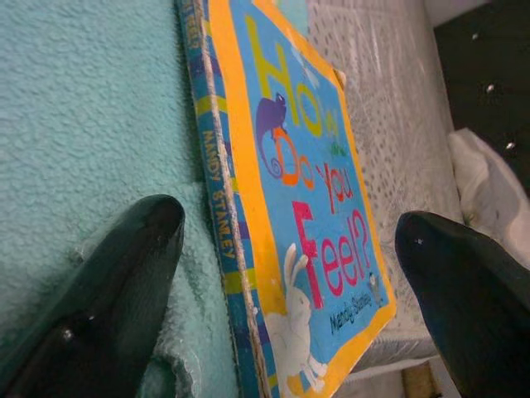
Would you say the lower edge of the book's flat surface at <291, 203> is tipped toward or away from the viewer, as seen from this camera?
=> toward
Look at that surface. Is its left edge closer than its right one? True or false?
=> true
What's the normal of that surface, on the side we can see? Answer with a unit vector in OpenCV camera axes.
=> [0.85, -0.23, -0.48]
